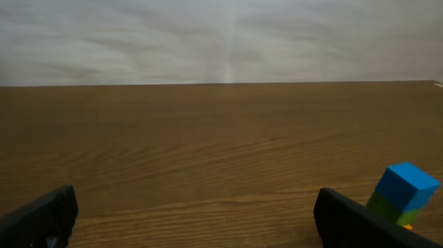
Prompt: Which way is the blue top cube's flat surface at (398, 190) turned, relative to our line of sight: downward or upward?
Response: down

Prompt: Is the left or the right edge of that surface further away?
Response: left

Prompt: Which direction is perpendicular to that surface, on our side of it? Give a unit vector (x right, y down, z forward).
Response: (-0.90, 0.09, -0.43)

